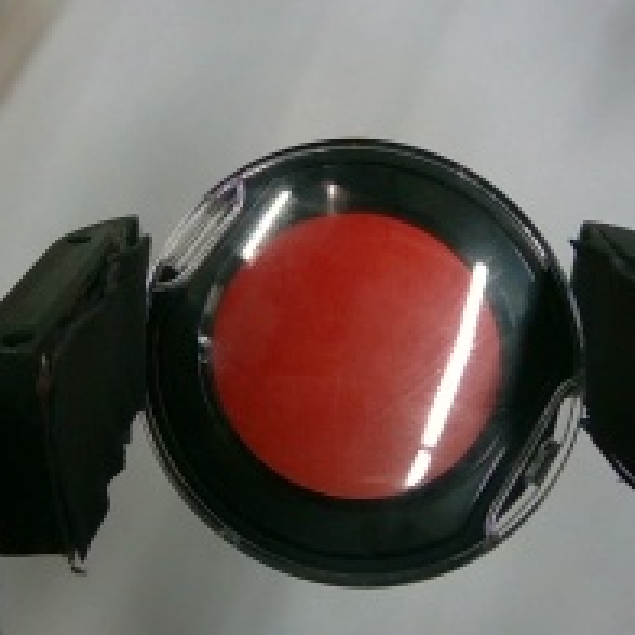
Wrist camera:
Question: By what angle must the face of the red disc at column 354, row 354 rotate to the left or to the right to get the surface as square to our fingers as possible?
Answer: 0°.

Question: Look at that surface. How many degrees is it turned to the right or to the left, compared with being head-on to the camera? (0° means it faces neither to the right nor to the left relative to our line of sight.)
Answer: 5° to the right.

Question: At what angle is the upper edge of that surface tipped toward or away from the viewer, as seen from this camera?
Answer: 11° away from the viewer.

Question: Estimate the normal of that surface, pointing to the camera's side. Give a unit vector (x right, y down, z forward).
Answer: (0.03, -0.24, -0.97)

